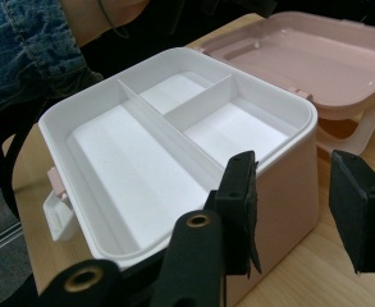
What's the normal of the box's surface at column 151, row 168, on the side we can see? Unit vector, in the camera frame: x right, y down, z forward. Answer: x=-0.38, y=-0.67, z=-0.64
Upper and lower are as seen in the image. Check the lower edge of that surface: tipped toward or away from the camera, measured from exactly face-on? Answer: toward
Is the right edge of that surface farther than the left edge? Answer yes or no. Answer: no
